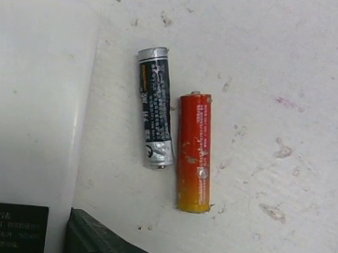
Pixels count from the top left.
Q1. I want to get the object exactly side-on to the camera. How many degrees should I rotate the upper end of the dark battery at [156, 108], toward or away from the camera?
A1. 0°

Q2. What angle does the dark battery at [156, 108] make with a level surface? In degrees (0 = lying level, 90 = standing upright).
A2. 0°

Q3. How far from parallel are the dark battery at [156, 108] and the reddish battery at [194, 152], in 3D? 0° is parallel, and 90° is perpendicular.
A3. 2°

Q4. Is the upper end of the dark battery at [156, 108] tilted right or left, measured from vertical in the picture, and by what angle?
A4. 3° left

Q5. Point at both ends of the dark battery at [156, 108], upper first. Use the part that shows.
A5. [153, 47] and [158, 168]

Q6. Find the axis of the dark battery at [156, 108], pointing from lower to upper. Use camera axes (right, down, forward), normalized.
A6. x=-0.05, y=-1.00, z=-0.04

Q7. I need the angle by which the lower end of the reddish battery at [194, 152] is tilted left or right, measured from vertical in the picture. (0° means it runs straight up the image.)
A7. 0°

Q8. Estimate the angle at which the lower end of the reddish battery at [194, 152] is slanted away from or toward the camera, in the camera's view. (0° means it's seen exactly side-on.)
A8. 5° away from the camera

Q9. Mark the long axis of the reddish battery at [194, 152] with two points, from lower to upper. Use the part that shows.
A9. [193, 212] and [194, 91]

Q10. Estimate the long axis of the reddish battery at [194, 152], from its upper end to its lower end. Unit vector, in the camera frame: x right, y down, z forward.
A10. x=0.02, y=1.00, z=0.02

